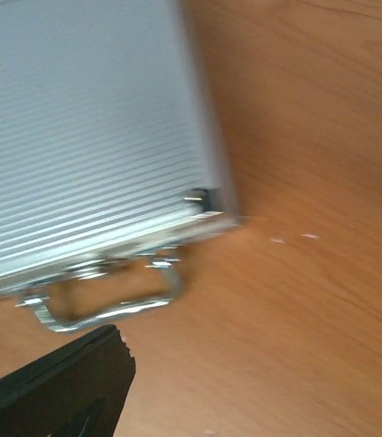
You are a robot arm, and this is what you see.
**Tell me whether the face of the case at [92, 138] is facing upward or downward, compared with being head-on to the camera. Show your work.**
Normal (right, down, forward): [-0.34, -0.16, -0.93]
Result: up

